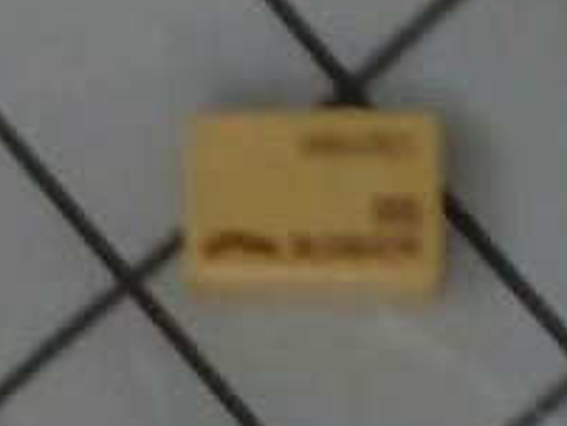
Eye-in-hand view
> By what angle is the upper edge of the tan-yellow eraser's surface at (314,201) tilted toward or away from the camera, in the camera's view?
away by 14 degrees
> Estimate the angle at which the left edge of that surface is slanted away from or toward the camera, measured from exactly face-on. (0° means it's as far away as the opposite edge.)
toward by 6 degrees
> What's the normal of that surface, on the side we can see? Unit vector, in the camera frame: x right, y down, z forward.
[0.08, -0.23, -0.97]
